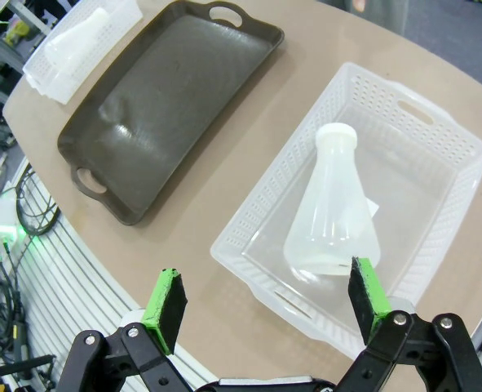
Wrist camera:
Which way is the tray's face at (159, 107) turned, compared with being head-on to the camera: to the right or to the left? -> Left
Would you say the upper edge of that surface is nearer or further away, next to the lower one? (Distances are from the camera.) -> Further away
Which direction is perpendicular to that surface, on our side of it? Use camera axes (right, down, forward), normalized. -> [-0.26, -0.23, -0.94]
